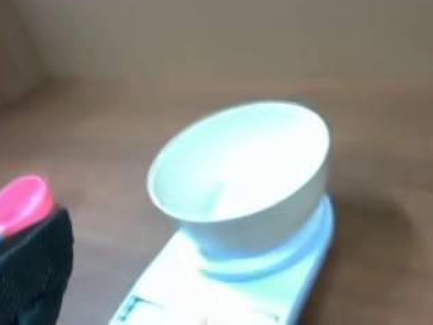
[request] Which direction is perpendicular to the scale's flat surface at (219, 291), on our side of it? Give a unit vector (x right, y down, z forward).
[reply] [-0.34, -0.74, -0.58]
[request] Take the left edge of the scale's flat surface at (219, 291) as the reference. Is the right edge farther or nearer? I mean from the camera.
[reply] Nearer.
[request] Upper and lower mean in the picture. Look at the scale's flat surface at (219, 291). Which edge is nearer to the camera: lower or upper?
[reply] The lower edge.
